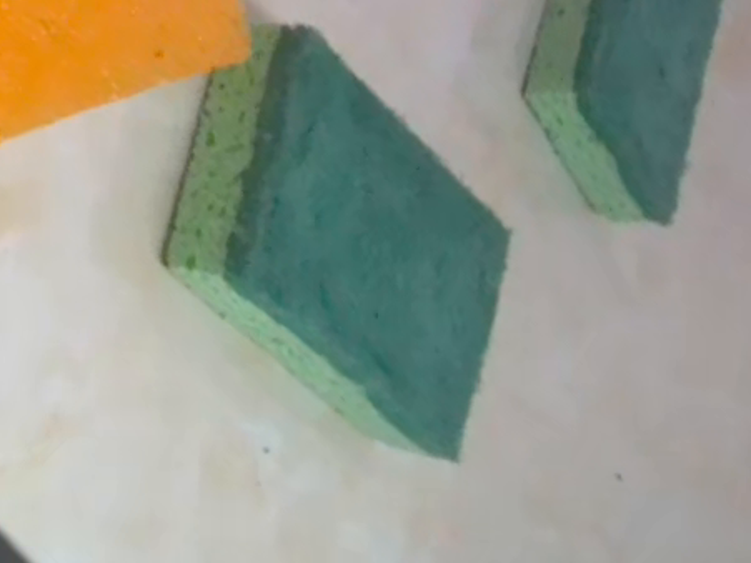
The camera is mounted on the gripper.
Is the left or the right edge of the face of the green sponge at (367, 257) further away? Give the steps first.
Normal (right, down, forward): [0.90, 0.08, -0.43]
Result: the right edge
